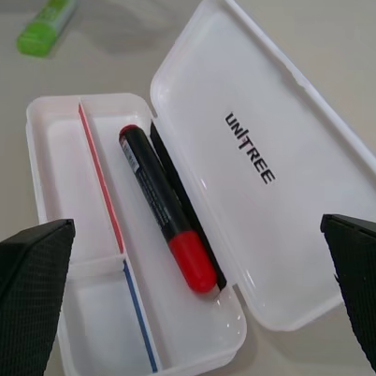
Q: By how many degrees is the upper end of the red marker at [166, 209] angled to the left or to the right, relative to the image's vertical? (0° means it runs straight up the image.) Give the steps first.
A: Ends: upper [124, 127]; lower [208, 291]
Result: 27° left.
